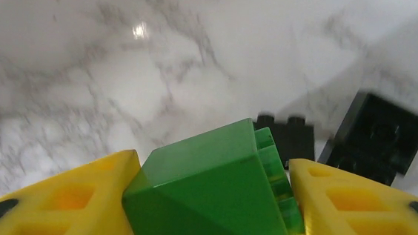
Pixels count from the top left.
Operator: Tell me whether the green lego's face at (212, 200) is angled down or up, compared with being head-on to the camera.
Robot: Down.
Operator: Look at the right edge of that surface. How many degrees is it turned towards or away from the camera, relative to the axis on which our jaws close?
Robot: 0°.
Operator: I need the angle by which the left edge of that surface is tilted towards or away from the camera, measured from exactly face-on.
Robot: 1° away.
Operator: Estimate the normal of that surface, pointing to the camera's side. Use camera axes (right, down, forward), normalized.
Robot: x=-0.03, y=0.31, z=-0.95
